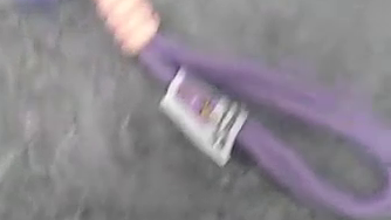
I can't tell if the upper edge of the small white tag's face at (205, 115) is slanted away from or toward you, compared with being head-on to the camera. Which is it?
Away
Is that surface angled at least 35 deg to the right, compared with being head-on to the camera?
No
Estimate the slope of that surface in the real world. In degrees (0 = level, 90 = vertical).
2 deg
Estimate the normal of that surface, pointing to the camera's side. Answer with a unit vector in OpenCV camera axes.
(0.37, -0.35, -0.86)
